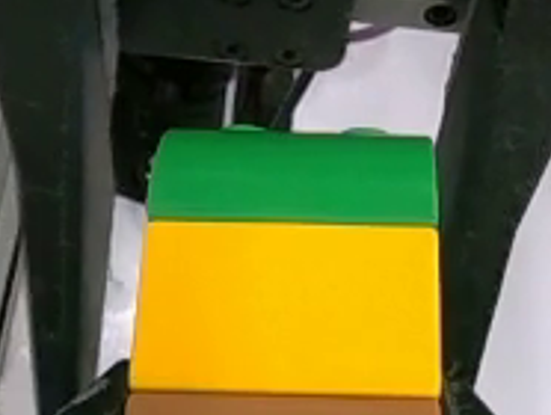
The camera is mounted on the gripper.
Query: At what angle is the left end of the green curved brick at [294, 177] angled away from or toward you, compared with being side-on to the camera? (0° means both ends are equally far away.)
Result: 2 deg away from me
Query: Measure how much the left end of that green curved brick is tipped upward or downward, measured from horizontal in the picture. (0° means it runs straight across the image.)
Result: 1 deg upward
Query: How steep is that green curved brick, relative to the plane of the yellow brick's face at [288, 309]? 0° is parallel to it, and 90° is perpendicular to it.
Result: 0 deg
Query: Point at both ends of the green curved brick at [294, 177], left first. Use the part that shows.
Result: [149, 174] and [437, 179]
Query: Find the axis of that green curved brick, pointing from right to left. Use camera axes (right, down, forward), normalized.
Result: (-1.00, -0.02, 0.05)
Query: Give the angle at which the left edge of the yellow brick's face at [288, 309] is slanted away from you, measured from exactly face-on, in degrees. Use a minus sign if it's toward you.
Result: 2
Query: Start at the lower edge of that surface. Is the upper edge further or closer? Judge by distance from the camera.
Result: further
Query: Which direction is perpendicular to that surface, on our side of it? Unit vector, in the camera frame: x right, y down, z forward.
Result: (-0.04, -0.48, -0.87)
